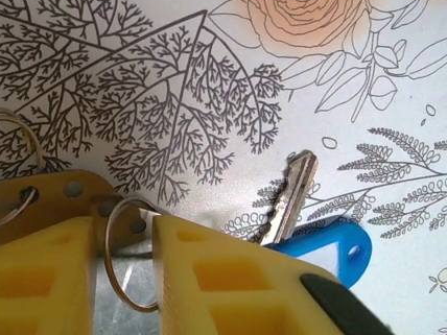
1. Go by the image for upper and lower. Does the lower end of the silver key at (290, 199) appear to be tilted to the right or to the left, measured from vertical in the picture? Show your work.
Ends: lower (271, 249); upper (309, 151)
Result: left
